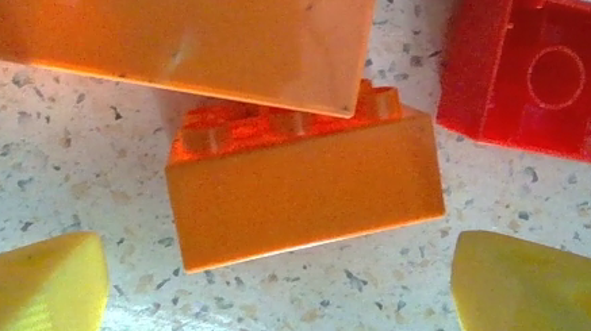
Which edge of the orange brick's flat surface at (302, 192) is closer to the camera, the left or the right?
The left edge.

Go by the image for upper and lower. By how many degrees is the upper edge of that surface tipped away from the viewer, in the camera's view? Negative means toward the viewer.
-15

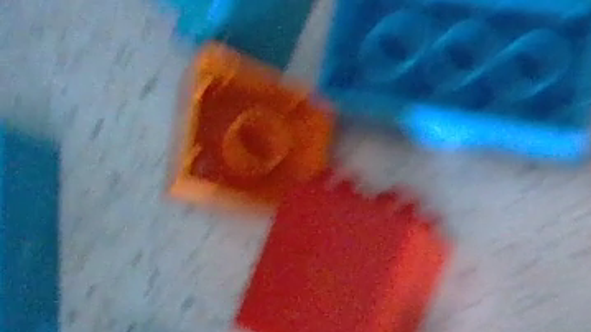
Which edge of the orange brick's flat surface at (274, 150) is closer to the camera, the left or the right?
The left edge.

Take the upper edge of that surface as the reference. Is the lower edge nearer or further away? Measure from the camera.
Nearer.

